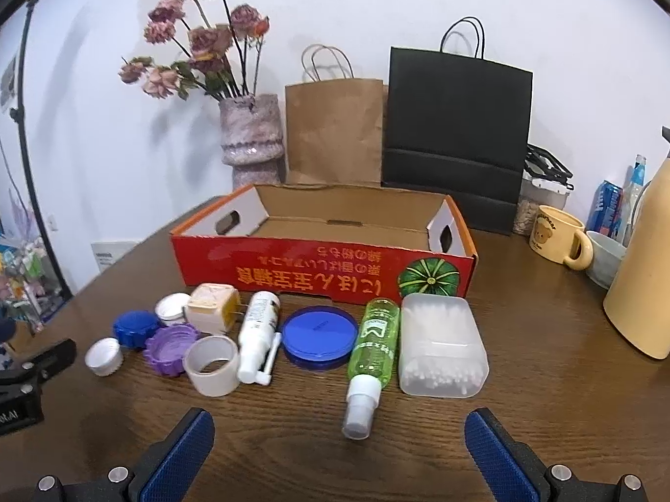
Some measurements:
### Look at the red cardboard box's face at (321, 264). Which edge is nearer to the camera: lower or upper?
Upper.

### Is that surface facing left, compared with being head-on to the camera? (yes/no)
Yes.

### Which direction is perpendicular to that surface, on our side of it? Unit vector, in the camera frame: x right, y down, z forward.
[-0.20, 0.47, -0.86]

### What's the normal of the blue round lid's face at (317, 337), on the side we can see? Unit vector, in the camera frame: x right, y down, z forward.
[0.02, -0.90, -0.43]

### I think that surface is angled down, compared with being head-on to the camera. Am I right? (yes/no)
No.

